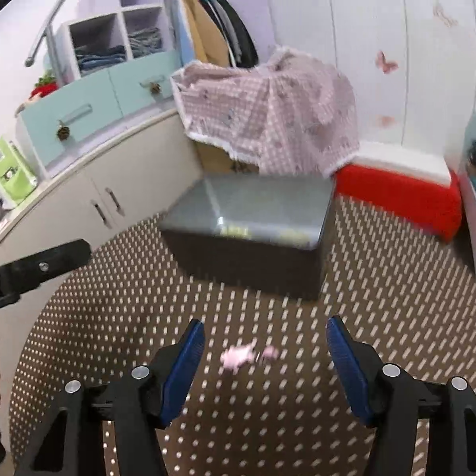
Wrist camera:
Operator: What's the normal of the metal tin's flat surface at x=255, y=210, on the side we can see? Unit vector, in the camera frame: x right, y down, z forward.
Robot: x=-0.22, y=-0.76, z=-0.62
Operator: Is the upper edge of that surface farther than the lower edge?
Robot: Yep.
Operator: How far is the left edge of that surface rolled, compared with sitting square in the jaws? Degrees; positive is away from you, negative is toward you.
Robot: 9
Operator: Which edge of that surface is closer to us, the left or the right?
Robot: The right edge.
